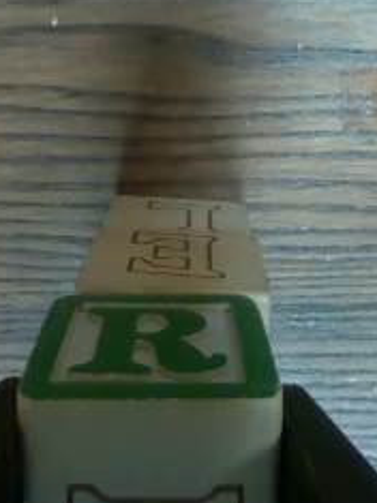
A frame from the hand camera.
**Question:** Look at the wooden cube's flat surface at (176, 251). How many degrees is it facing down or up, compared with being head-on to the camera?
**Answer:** 72° up

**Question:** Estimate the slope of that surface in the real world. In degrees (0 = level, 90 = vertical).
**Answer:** 89°

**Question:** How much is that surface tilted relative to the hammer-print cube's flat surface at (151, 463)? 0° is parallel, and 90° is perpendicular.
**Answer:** 84°

